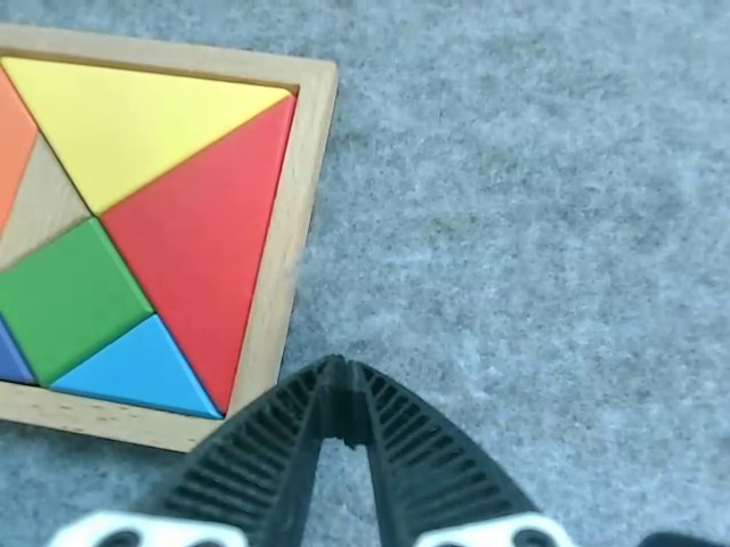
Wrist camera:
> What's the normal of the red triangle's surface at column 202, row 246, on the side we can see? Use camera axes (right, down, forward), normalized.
(-0.03, -0.24, -0.97)
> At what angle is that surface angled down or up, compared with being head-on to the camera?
Up by 18°.
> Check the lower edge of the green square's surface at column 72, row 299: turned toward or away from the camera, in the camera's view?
Toward.
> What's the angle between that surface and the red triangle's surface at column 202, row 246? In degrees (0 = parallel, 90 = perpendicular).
1°.
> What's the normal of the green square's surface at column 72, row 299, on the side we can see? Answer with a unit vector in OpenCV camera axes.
(-0.05, -0.24, -0.97)
